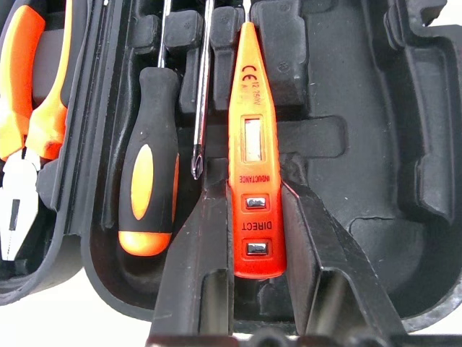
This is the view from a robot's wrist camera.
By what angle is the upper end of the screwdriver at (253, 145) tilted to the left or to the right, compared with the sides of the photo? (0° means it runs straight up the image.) Left by 4 degrees
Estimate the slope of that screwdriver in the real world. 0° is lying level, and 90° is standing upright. 12 degrees
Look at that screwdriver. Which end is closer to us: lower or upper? Lower
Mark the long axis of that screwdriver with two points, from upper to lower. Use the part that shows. (243, 0) and (261, 278)
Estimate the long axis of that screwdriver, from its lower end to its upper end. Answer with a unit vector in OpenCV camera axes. [-0.03, -0.92, 0.39]
